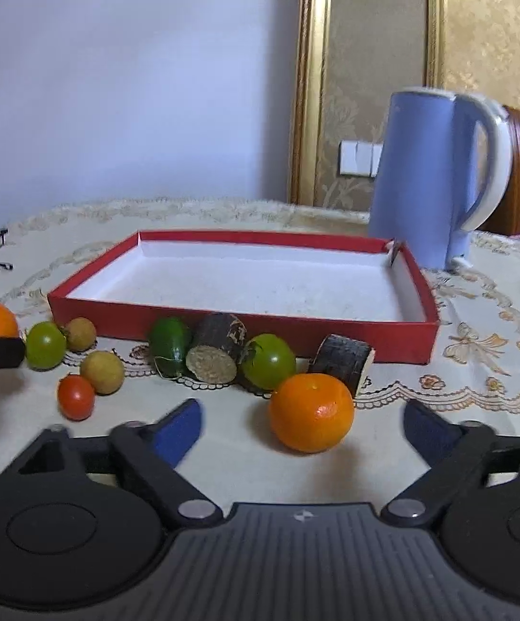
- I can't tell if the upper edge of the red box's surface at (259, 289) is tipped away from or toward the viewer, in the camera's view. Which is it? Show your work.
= Normal (right, down, forward): x=-0.01, y=-0.87, z=-0.50
Result: Away.
